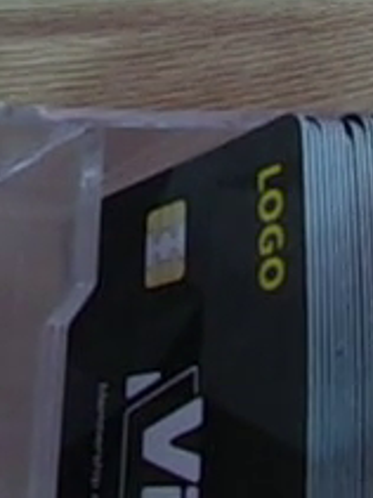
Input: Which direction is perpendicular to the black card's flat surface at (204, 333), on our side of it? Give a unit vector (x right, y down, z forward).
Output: [-0.74, -0.18, -0.65]
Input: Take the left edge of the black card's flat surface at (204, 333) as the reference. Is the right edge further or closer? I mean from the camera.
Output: Closer.
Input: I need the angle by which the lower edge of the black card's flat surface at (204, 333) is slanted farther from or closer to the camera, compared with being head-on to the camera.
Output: 10 deg closer.
